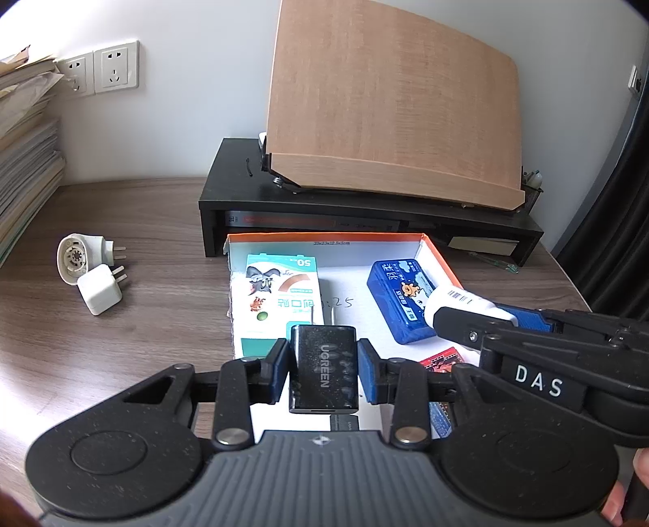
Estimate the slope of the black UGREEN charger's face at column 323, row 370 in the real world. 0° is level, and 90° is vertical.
14 degrees
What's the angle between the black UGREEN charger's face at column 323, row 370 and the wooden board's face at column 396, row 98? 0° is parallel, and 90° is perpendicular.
50 degrees
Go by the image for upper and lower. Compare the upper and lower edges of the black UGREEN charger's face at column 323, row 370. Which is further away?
the upper edge
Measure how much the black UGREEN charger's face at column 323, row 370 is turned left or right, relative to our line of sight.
3 degrees right
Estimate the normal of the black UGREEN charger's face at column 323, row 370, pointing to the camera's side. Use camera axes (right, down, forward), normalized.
(0.05, -0.58, -0.81)
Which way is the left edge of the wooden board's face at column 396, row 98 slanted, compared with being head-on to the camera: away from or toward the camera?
toward the camera
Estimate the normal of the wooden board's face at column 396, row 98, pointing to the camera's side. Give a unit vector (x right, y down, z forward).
(0.23, 0.22, -0.95)
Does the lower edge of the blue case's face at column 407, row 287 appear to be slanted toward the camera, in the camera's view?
yep
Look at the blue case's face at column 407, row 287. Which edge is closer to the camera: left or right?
the left edge
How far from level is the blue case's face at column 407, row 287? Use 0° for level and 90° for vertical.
2 degrees
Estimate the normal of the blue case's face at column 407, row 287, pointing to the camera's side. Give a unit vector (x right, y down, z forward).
(0.18, -0.71, -0.68)
